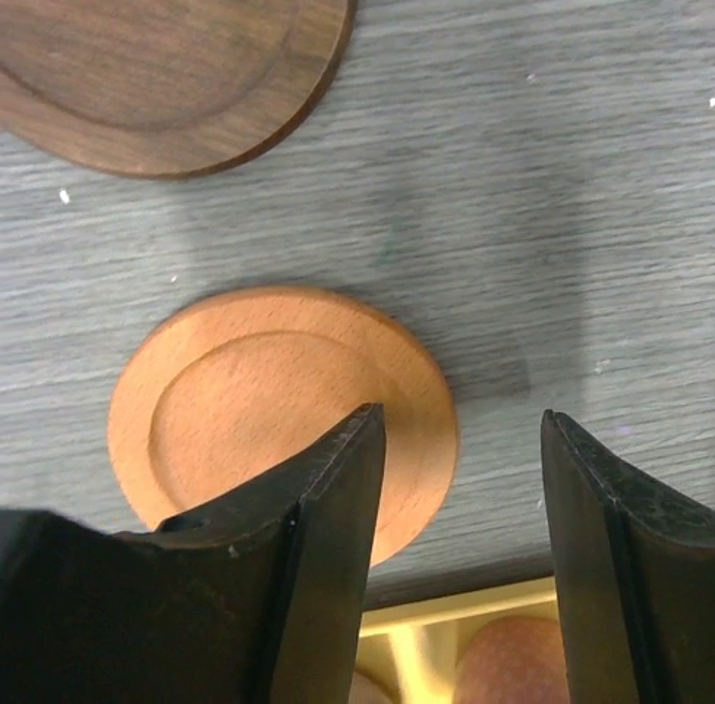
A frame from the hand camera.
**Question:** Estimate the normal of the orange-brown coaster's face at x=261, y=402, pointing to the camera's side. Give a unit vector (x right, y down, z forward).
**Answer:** (-0.06, 0.38, -0.92)

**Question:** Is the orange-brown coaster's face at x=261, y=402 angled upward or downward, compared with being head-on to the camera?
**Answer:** Down

